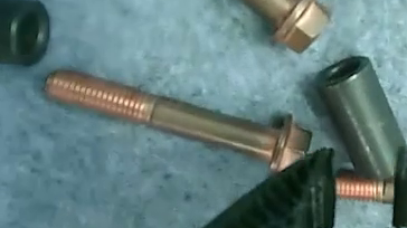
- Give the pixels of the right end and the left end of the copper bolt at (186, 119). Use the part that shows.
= (305, 154) and (47, 78)
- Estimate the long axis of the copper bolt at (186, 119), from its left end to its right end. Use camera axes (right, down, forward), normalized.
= (0.94, 0.31, -0.16)
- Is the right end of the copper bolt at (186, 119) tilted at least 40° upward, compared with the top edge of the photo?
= No.
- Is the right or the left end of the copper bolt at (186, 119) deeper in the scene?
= Left.
